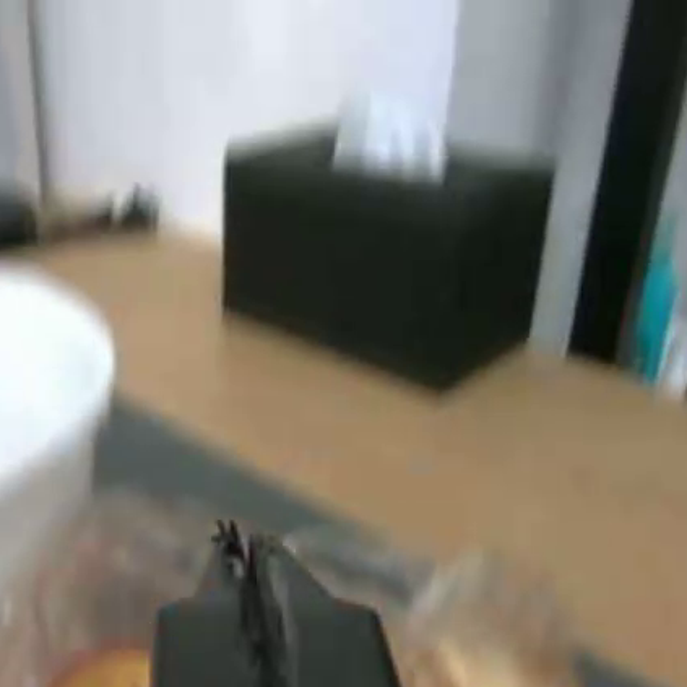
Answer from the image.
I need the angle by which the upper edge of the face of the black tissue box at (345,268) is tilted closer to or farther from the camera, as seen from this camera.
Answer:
closer by 13°
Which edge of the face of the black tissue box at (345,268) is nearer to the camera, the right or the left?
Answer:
right
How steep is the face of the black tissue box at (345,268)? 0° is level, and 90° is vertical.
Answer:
90°
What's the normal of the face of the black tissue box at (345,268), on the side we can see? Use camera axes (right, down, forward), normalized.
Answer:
x=-0.59, y=0.23, z=-0.78
